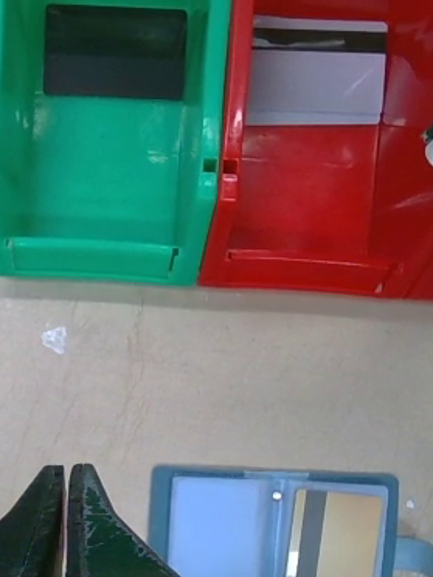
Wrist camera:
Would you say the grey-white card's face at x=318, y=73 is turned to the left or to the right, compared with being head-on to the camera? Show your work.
Normal (right, down, forward): x=0.18, y=-0.01, z=-0.98
Result: to the right

